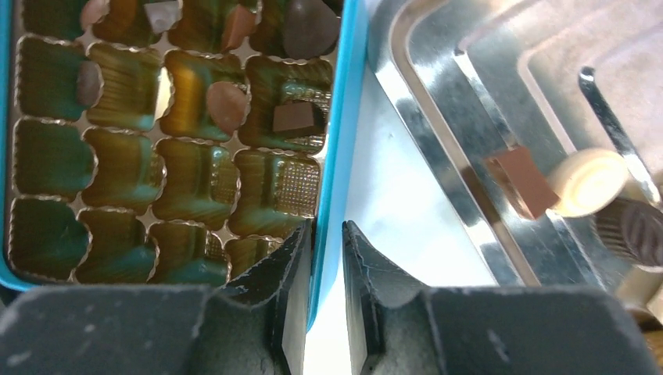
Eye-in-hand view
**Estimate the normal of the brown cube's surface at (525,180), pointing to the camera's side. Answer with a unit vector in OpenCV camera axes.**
[-0.11, 0.05, -0.99]

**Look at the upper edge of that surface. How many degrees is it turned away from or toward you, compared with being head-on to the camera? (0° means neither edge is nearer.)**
2° toward me.

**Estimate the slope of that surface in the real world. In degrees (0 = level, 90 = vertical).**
5°.

